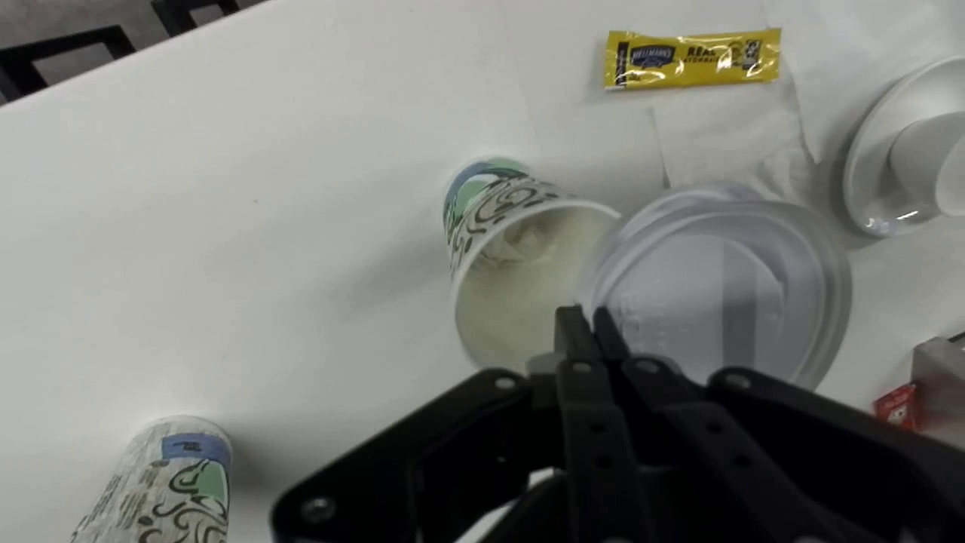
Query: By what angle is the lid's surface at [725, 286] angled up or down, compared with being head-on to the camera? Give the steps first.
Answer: Normal (right, down, forward): x=0.06, y=0.37, z=-0.93
Result: 25° down
